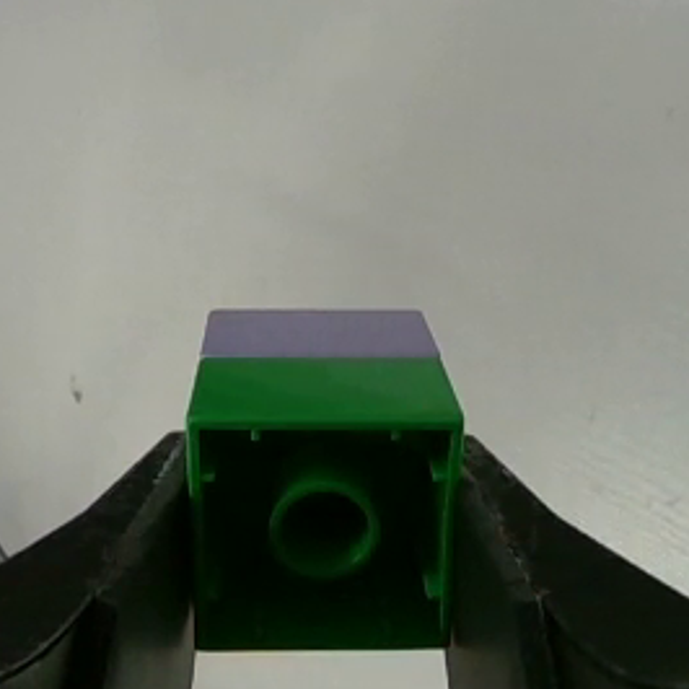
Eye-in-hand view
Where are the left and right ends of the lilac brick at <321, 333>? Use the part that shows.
<203, 333> and <439, 333>
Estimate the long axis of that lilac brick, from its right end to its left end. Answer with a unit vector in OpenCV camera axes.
(-0.99, 0.00, -0.15)
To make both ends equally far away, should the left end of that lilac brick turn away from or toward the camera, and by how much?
turn it 7 deg away from the camera
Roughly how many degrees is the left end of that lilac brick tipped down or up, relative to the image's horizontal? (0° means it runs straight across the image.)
0 deg
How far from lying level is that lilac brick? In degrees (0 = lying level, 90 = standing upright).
58 deg
